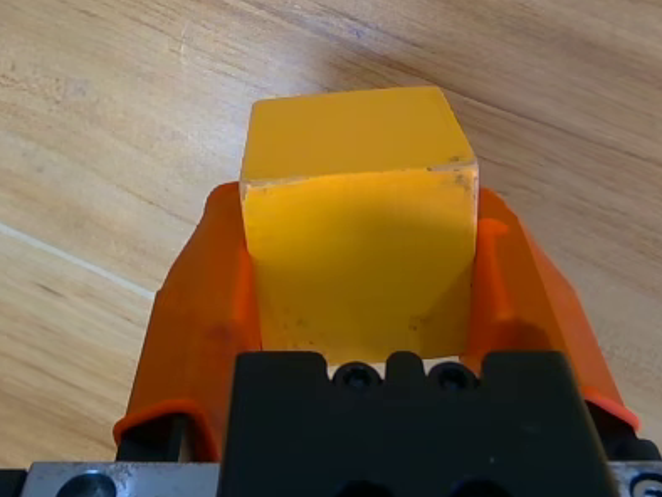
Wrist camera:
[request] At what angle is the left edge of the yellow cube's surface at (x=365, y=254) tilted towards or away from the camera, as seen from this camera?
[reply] Towards the camera by 5 deg.
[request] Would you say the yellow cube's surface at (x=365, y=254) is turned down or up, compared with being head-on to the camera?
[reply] Down.
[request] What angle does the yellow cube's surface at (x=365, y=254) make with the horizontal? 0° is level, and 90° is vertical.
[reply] 15 deg.
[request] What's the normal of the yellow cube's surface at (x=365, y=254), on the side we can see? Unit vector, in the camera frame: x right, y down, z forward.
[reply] (0.04, 0.54, -0.84)
